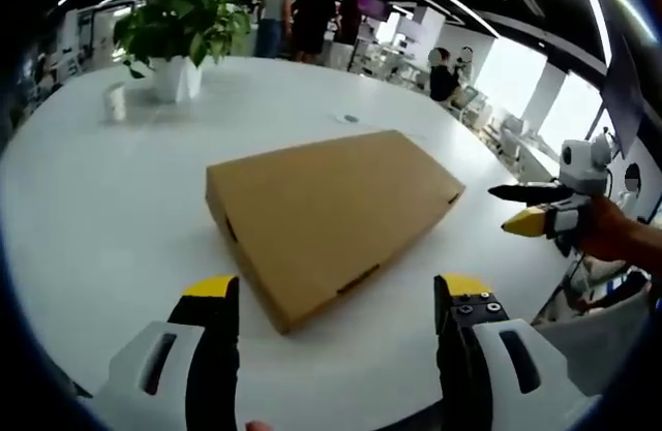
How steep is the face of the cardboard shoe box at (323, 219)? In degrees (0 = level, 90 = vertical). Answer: 1 degree
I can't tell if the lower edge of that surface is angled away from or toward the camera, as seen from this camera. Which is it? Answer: toward
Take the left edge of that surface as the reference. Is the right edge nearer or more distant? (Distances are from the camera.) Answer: more distant
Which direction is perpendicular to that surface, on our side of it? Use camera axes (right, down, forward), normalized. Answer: x=0.25, y=-0.61, z=-0.75
